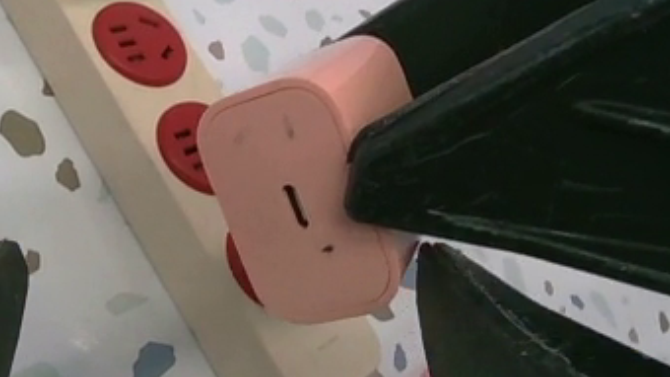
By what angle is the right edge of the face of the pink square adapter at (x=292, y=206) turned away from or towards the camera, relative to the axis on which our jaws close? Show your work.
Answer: Normal (right, down, forward): x=-0.28, y=0.37, z=-0.89
Line between the fingertips: x=0.99, y=0.00, z=0.11
Result: 22° towards
